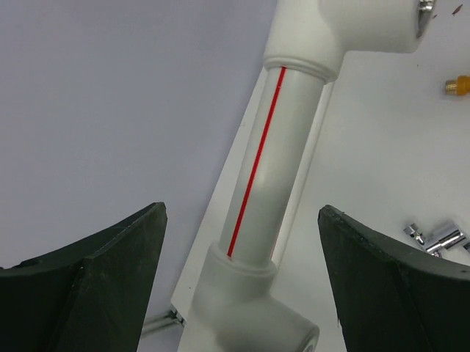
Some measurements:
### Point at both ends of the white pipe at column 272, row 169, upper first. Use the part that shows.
column 302, row 72 and column 243, row 263

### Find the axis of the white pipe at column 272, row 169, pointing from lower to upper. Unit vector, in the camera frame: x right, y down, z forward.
x=0.27, y=-0.95, z=-0.14

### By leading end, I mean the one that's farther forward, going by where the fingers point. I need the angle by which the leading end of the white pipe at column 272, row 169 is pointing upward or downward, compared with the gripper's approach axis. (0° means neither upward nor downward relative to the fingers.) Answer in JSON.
{"direction": "up", "degrees": 48}

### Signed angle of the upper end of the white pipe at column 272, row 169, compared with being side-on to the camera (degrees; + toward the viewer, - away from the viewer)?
5

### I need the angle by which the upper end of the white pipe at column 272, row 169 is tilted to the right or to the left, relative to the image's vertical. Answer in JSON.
{"direction": "right", "degrees": 17}

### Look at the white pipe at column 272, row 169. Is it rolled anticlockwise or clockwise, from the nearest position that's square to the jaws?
clockwise

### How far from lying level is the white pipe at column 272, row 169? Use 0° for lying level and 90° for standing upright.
1°

